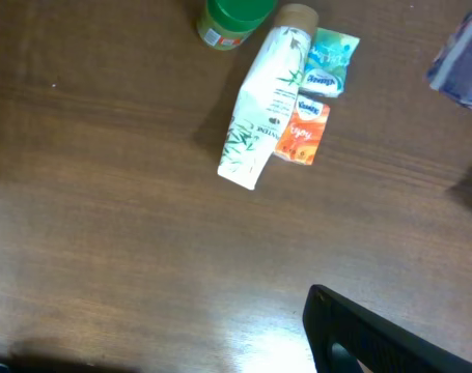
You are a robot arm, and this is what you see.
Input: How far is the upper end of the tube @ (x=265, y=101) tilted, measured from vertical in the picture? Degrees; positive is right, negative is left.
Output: 21
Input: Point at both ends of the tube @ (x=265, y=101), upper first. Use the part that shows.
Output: (x=302, y=5) and (x=234, y=183)
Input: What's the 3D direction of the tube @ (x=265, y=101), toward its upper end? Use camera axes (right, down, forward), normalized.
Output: (0.35, -0.94, -0.01)
